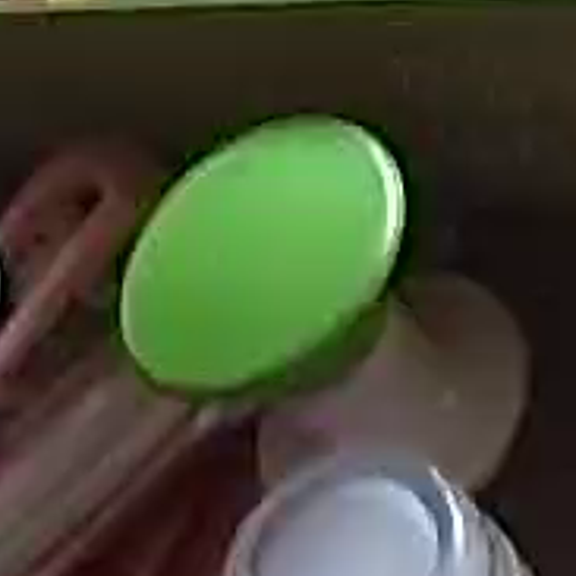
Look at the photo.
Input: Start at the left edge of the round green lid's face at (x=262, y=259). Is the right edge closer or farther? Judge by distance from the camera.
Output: closer
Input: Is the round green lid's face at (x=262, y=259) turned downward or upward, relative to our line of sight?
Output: up
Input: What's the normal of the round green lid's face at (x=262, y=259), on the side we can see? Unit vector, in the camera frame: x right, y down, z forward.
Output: [-0.51, -0.56, -0.65]
